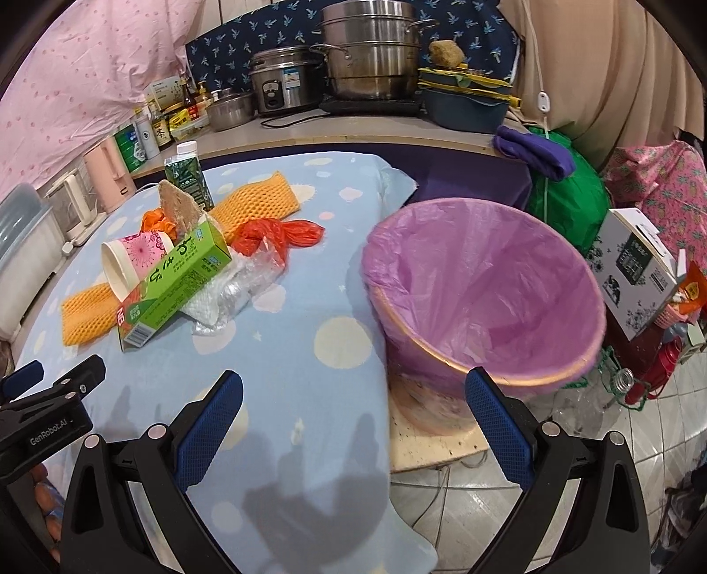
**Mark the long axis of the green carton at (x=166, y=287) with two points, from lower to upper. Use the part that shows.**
(x=117, y=344) and (x=222, y=235)

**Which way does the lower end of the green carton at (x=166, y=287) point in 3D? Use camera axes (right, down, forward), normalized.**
x=-0.79, y=0.60, z=-0.08

